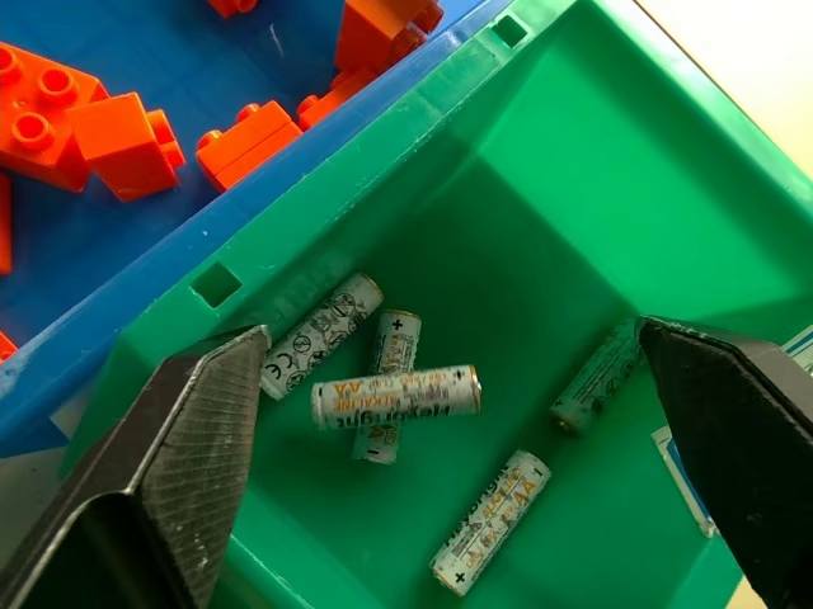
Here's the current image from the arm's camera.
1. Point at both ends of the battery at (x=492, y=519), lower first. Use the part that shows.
(x=444, y=585) and (x=537, y=458)
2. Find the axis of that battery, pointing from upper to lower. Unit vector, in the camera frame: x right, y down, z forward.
[-0.65, 0.70, -0.30]
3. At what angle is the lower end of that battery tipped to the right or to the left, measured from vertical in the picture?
36° left
